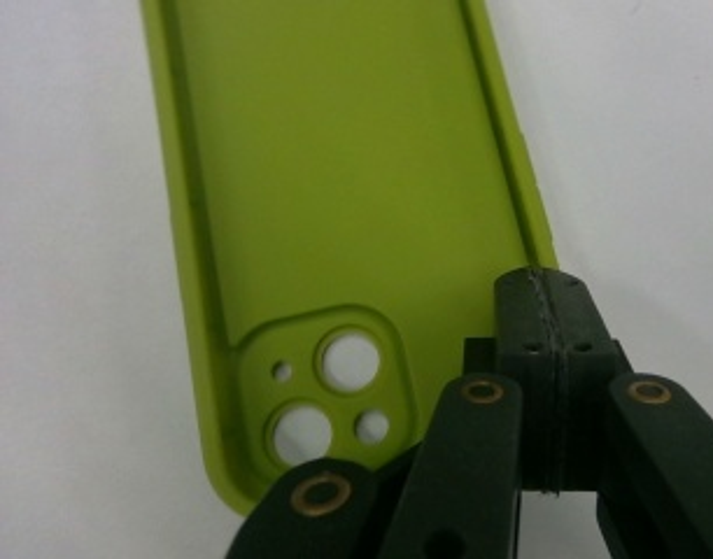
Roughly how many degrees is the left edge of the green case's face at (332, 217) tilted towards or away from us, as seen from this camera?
14 degrees away.
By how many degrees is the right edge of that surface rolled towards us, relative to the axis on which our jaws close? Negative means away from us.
-4
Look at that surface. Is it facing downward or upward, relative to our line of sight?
Up.
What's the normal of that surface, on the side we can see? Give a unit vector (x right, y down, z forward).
(-0.19, -0.18, -0.97)
